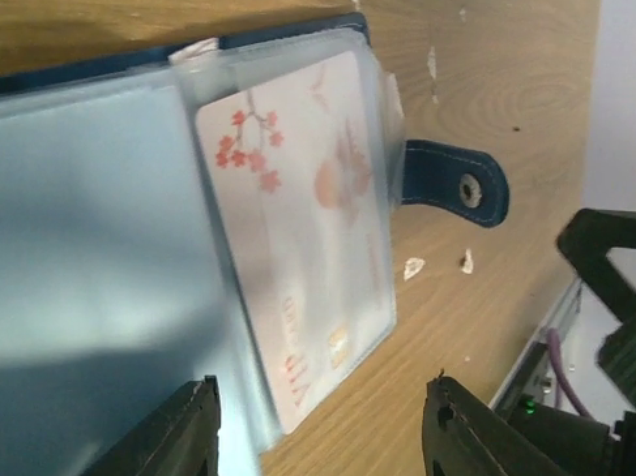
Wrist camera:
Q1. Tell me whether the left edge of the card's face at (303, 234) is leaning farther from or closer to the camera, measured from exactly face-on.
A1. Closer

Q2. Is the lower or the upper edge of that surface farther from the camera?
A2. The lower edge

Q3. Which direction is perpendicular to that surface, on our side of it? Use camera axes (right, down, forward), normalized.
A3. x=0.80, y=0.14, z=-0.58

